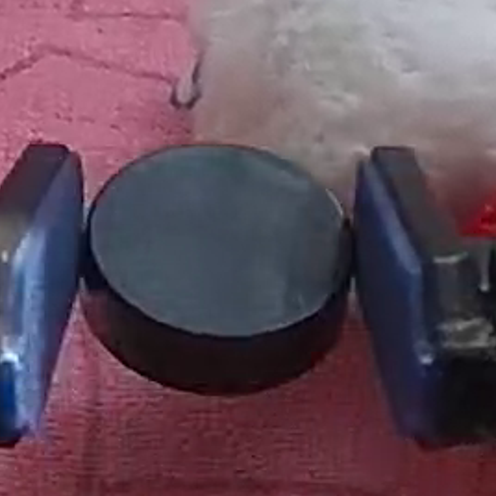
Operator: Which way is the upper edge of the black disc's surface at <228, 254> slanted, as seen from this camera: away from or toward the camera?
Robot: away from the camera
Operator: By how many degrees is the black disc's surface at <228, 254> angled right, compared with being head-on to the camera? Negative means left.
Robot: 5
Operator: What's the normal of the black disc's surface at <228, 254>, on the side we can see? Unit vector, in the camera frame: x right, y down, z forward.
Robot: (0.08, -0.68, -0.73)
